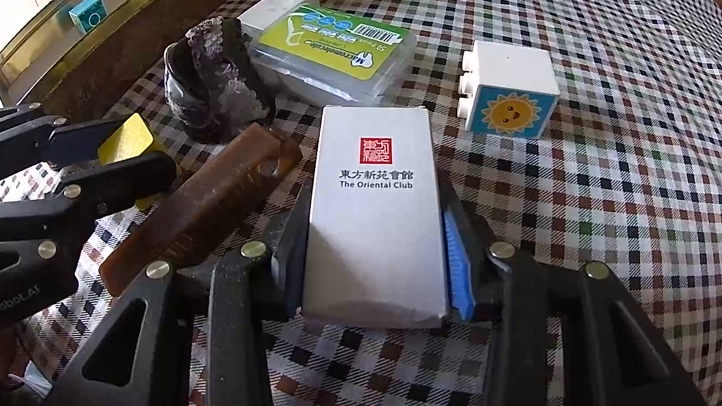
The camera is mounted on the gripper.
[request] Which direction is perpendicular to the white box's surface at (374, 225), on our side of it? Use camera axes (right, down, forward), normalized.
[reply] (-0.04, -0.40, -0.92)
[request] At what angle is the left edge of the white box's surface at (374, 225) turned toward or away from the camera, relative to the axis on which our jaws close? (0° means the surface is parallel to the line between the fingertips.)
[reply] 0°
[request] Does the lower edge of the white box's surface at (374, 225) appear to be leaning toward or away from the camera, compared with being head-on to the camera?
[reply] toward
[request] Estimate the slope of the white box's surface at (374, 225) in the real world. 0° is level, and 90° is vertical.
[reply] 3°
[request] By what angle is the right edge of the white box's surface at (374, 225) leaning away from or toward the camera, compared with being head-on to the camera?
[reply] 0°
